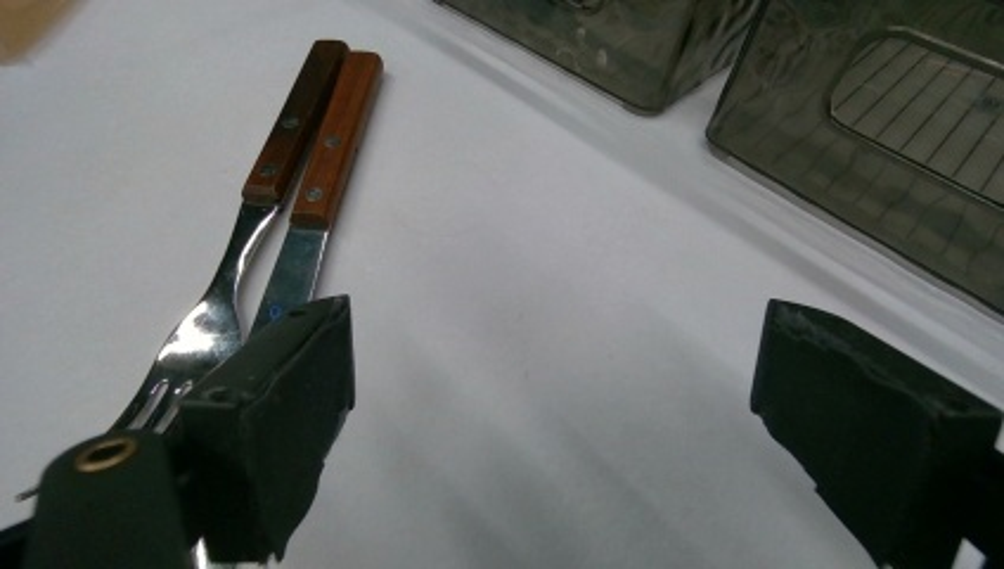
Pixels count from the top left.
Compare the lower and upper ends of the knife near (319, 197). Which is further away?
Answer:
upper
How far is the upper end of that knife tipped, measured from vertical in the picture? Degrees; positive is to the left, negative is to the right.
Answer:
-18
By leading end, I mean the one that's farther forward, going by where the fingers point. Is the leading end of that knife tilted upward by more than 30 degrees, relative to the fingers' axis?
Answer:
yes
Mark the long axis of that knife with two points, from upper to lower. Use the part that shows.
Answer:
(366, 50) and (273, 341)
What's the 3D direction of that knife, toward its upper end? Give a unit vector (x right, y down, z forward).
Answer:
x=0.04, y=-0.84, z=0.54
